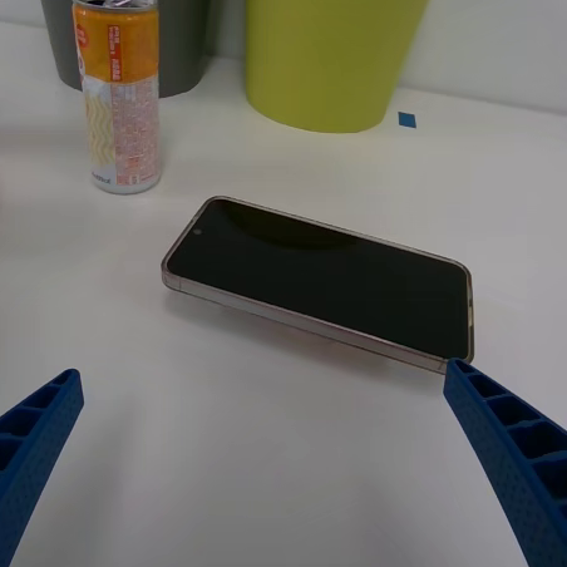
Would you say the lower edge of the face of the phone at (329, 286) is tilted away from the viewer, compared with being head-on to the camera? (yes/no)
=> no
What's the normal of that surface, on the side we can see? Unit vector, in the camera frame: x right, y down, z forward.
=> [0.14, -0.71, -0.69]
